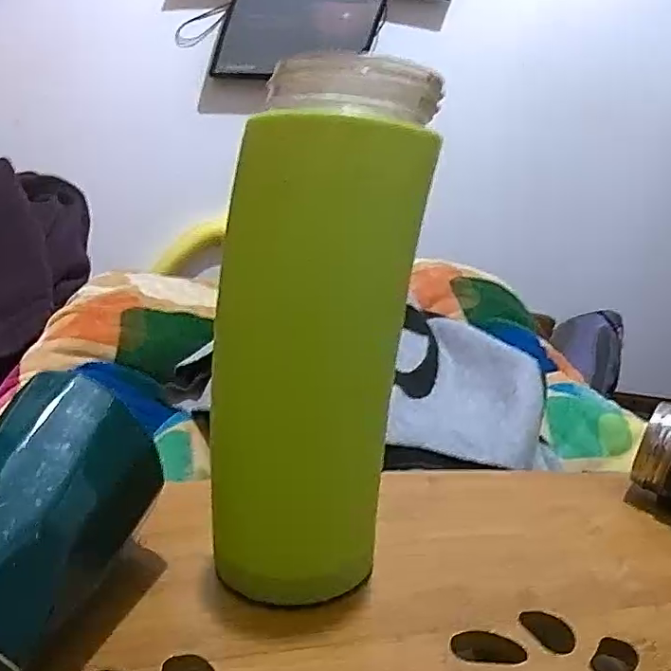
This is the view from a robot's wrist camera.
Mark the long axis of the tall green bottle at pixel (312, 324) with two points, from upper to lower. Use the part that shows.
(378, 56) and (290, 605)

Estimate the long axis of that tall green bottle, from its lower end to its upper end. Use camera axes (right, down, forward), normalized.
[0.12, -0.96, -0.24]

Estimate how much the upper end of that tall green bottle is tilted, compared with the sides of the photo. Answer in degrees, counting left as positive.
-9

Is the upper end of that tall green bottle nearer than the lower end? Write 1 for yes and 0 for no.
1

